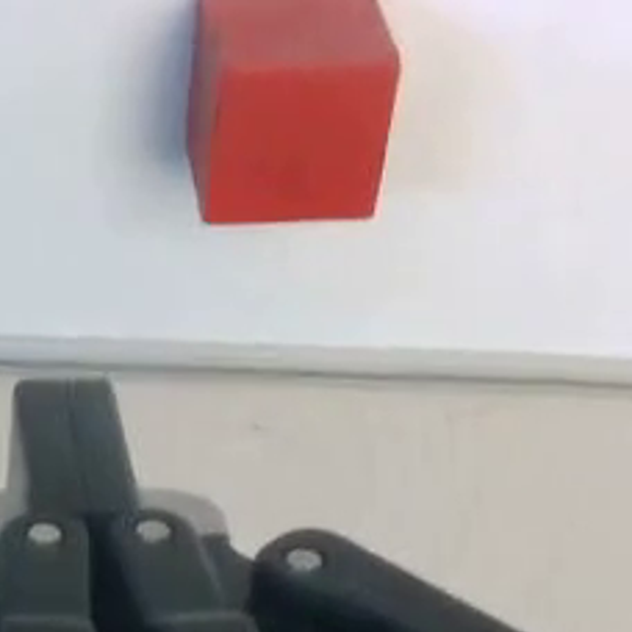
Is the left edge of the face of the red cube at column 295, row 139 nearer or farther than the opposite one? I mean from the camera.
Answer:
nearer
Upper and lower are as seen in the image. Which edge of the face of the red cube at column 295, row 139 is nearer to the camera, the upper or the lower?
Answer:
the upper edge
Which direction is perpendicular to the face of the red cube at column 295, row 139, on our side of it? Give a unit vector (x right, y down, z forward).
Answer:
x=0.15, y=0.59, z=-0.79
